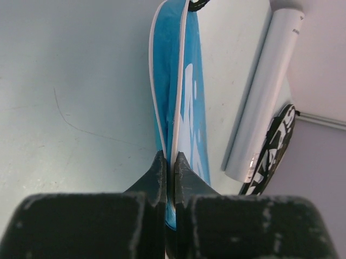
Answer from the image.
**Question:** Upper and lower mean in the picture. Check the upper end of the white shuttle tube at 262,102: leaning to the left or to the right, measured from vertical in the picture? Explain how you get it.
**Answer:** Ends: upper 291,8; lower 237,180
Result: to the right

